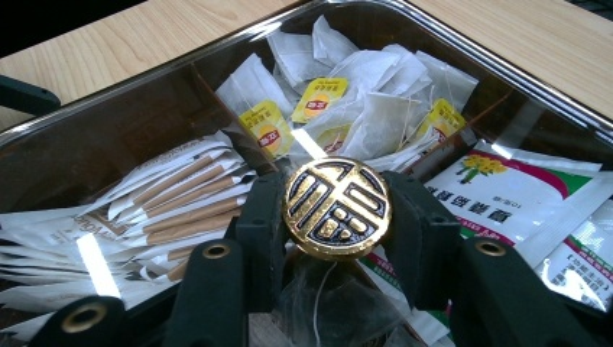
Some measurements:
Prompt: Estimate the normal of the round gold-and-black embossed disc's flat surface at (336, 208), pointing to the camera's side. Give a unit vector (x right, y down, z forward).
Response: [-0.10, -0.58, -0.81]

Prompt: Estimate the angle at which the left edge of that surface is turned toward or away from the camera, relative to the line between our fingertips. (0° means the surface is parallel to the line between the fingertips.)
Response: Away by 6°

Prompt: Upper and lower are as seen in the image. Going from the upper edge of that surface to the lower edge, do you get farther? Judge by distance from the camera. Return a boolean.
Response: False

